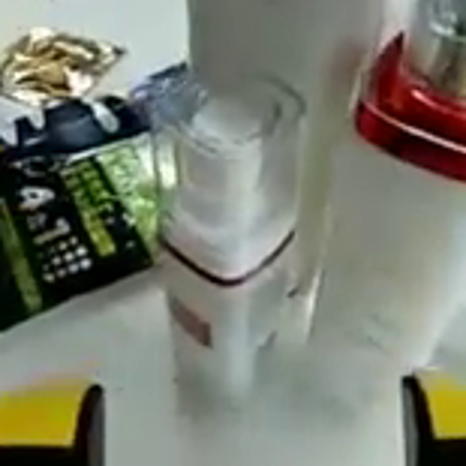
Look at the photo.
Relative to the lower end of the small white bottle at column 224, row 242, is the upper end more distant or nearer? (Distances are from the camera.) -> Nearer
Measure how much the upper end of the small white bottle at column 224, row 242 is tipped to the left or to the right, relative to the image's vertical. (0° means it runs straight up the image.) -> Right by 3°
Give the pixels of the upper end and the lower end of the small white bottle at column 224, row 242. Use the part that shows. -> column 233, row 80 and column 216, row 404
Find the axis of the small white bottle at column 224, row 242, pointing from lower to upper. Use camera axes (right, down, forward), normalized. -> x=0.04, y=-0.70, z=-0.71
